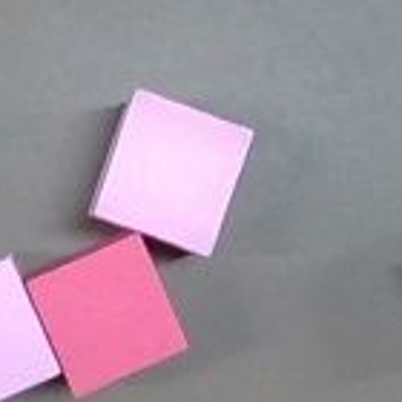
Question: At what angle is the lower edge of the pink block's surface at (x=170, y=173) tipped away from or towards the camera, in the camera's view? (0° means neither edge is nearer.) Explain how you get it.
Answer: Normal (right, down, forward): (0.11, 0.00, -0.99)
Result: 2° towards

